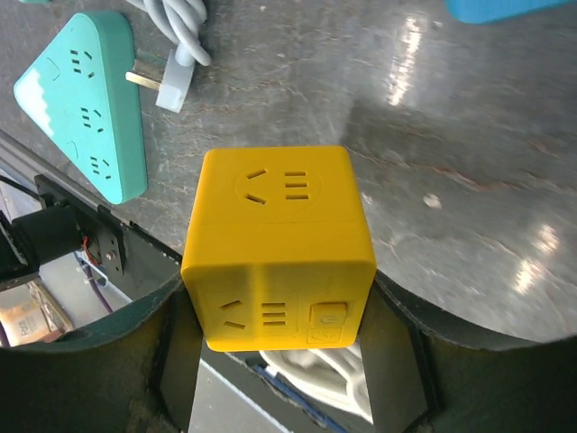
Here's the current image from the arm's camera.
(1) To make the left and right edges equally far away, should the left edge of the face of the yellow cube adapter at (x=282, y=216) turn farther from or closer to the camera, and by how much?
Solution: Turn it closer to the camera by 1°.
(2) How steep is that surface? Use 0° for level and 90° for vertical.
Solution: 73°.
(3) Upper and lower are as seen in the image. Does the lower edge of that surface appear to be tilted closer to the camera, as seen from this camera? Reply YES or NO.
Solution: YES
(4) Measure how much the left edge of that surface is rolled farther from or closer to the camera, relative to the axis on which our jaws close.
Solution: 0°.
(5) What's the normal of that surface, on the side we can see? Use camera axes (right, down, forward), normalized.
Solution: x=-0.01, y=-0.67, z=-0.74
